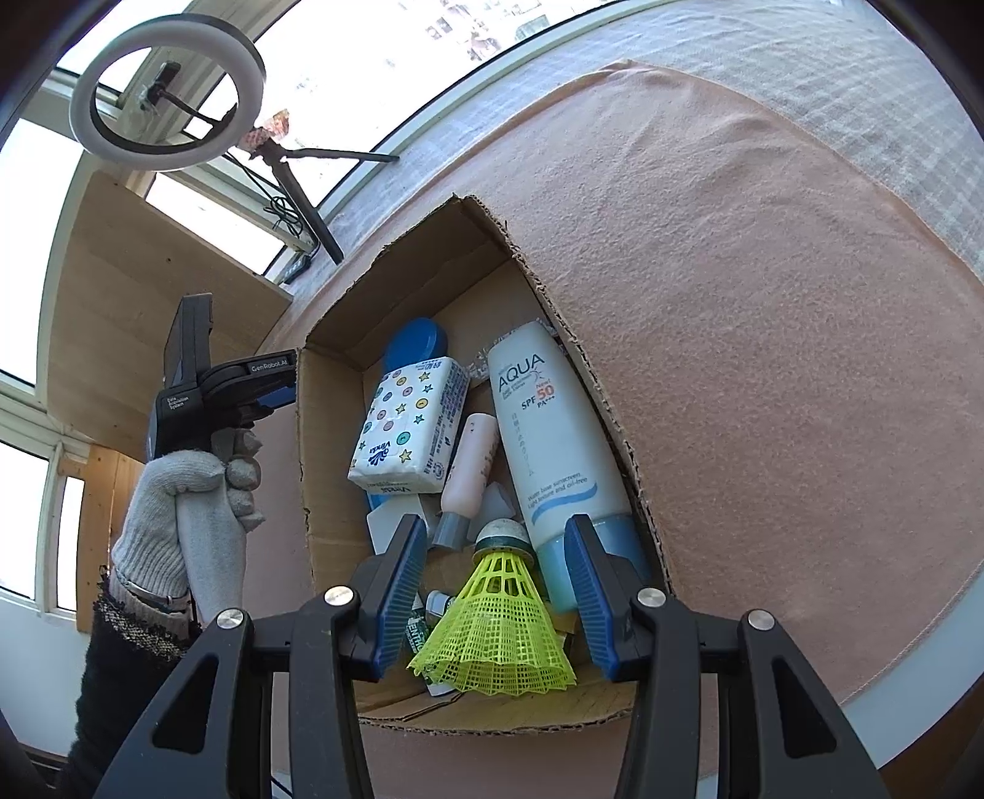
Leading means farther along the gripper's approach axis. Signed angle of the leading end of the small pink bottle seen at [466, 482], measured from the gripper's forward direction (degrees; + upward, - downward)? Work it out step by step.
Ends: upper [487, 414]; lower [446, 549]
Axis, lower to upper (right, down, forward): (0.26, -0.85, 0.46)
Fingers: (0.00, -0.19, 0.98)
Result: 51
